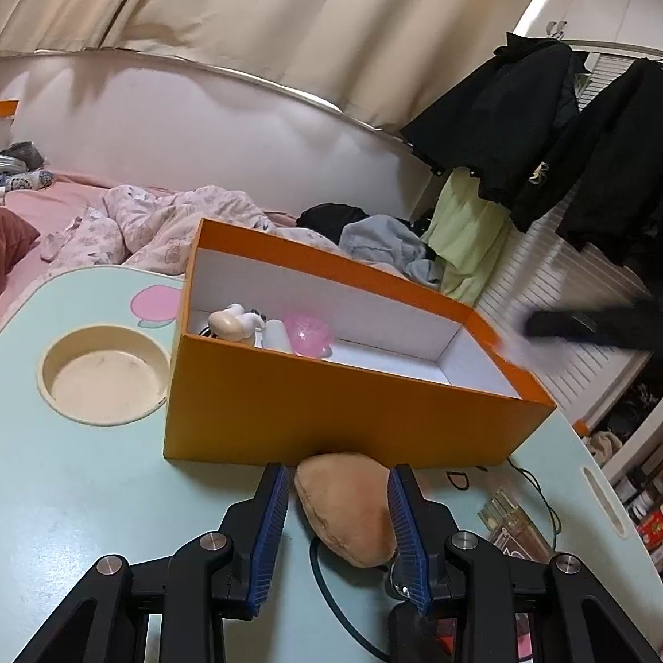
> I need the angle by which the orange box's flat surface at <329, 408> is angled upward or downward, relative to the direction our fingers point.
30° down
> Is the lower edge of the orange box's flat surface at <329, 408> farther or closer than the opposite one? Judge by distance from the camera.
farther
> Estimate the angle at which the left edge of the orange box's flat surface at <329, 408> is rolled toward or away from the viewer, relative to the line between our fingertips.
14° toward
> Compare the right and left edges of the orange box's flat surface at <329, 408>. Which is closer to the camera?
left
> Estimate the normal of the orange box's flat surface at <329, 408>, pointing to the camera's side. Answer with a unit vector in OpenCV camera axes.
[0.24, 0.58, -0.78]
